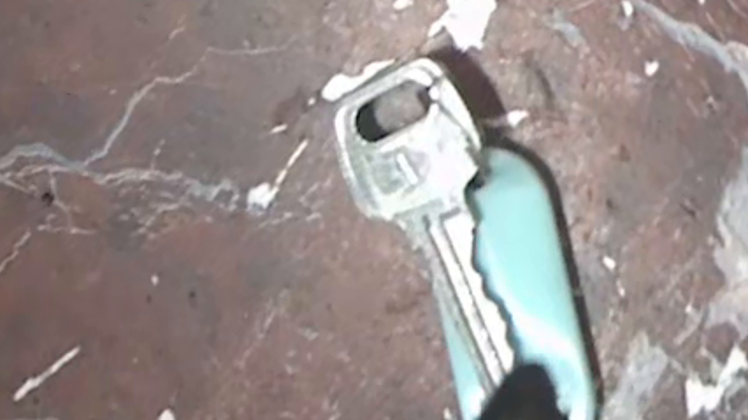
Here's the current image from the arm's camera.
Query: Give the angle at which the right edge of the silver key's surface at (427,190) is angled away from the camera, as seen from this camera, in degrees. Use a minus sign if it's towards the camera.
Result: -30
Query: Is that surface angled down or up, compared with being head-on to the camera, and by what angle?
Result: down by 21°
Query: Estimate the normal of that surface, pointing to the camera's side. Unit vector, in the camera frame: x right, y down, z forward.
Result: [-0.51, 0.31, -0.80]
